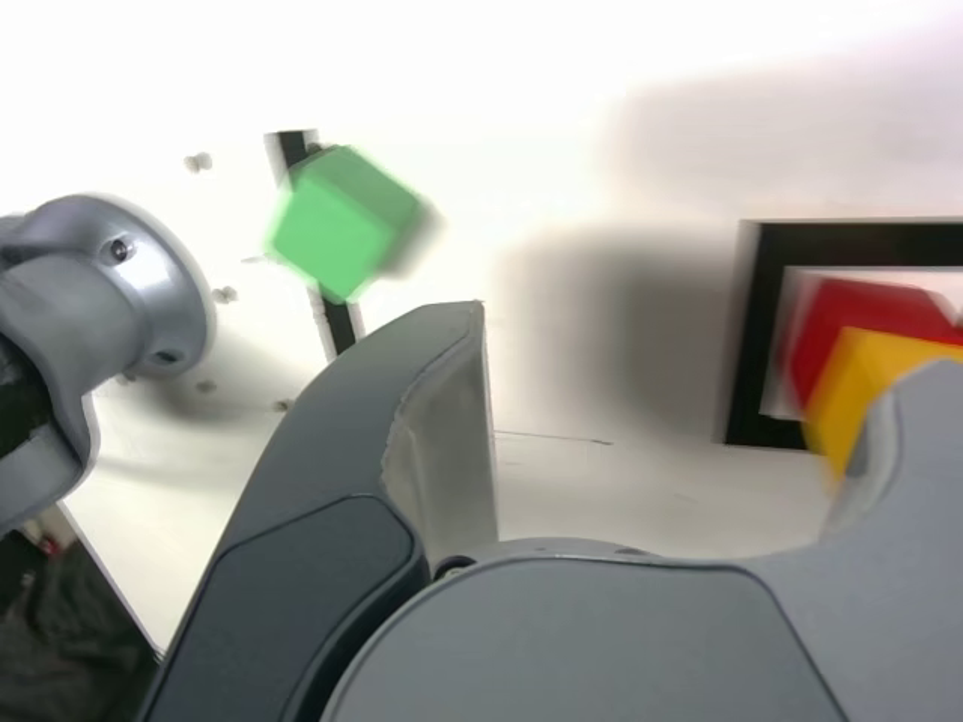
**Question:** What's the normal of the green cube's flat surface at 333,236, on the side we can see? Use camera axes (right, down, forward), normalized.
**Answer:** (-0.24, 0.53, -0.81)

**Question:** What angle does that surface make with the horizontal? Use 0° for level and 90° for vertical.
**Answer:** 1 degree

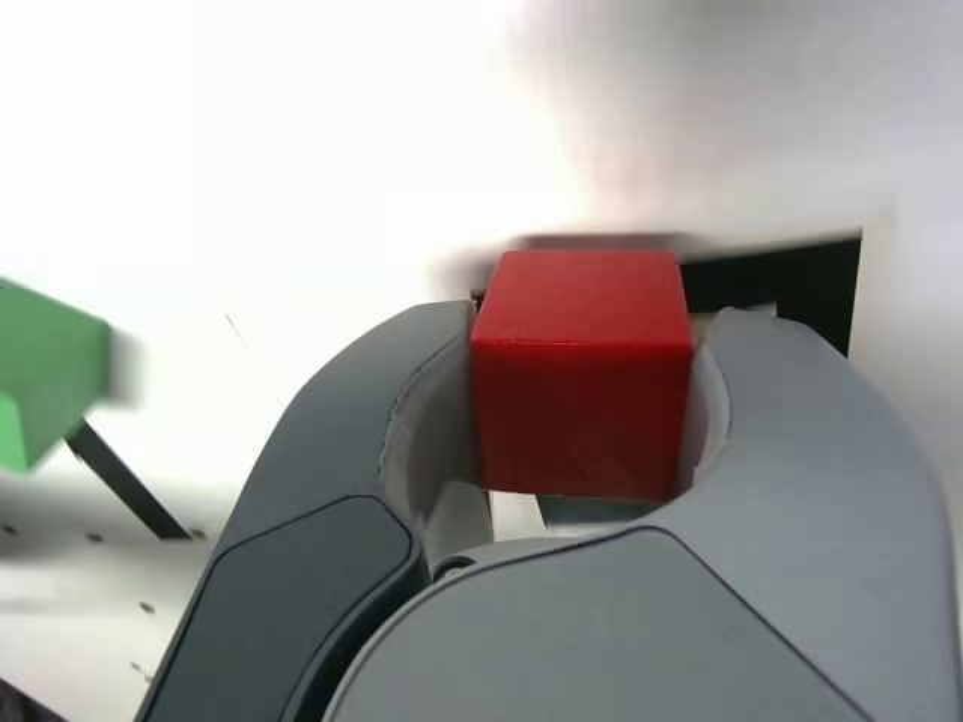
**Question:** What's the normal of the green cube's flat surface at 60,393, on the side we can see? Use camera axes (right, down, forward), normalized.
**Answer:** (0.92, 0.37, 0.13)

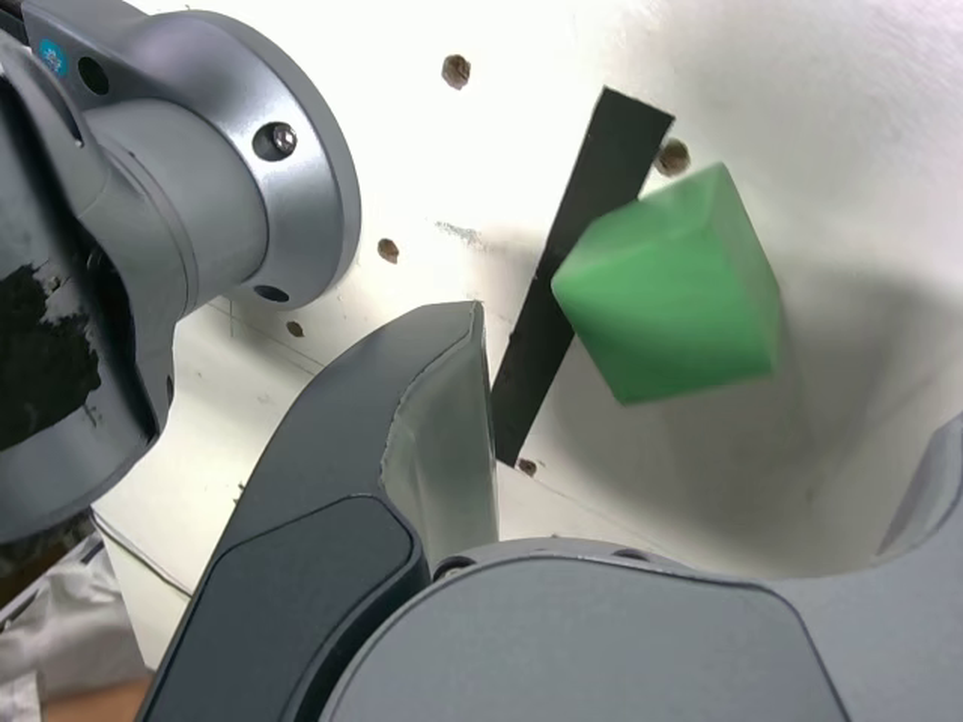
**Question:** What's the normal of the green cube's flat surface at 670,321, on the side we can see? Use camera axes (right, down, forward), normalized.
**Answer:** (-0.40, 0.55, -0.74)

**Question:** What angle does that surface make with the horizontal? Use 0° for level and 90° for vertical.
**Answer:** 0 degrees

